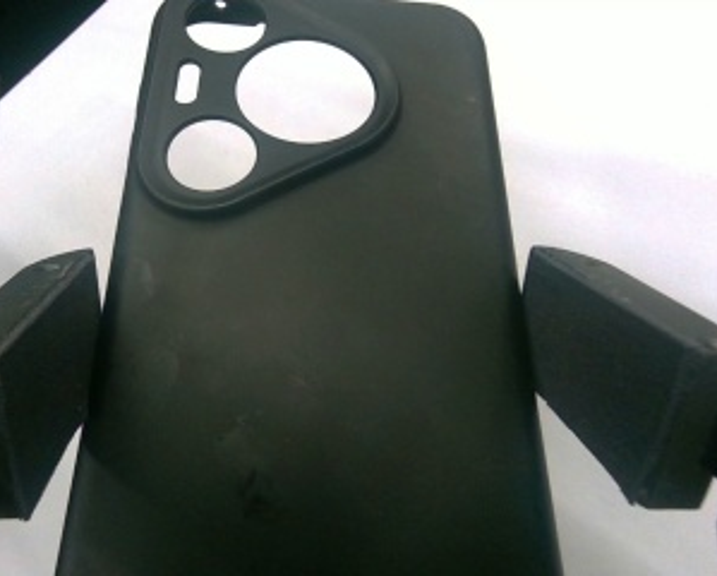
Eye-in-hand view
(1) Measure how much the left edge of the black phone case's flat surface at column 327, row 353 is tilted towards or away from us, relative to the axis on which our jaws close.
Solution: Away from us by 1 degree
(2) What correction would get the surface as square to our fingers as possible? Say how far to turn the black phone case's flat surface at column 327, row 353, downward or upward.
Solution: Turn it downward by 41 degrees
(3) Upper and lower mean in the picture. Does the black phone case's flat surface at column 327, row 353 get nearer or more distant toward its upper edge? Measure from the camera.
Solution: More distant
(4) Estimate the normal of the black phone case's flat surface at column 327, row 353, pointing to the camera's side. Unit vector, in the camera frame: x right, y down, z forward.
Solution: x=0.13, y=-0.39, z=-0.91
